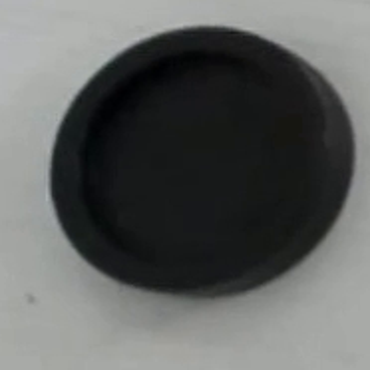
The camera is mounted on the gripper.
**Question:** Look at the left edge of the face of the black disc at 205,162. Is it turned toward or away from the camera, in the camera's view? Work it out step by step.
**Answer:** Normal (right, down, forward): [-0.45, -0.19, -0.88]
Result: away from the camera

